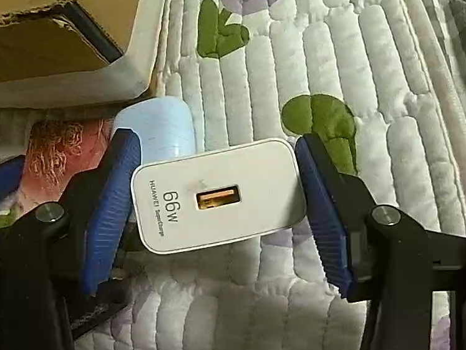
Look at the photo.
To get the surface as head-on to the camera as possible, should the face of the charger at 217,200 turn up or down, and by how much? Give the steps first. Normal (right, down, forward): [0.01, -0.10, -0.99]
Result: turn it 2 degrees down
